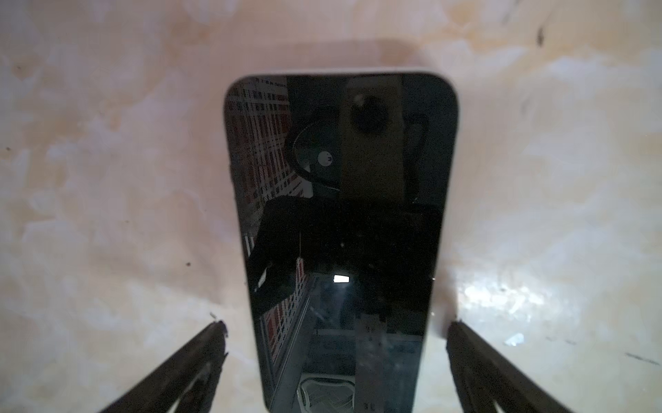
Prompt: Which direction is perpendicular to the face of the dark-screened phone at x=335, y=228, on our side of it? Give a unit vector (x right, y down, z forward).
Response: (-0.12, 0.32, -0.94)

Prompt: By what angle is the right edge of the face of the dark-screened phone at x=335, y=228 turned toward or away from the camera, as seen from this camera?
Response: 6 deg toward the camera.

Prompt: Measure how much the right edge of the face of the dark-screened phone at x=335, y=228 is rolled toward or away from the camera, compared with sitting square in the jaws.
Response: 7 deg toward the camera.

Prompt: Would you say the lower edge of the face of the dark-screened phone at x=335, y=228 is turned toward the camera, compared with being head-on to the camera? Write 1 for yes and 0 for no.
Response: 0

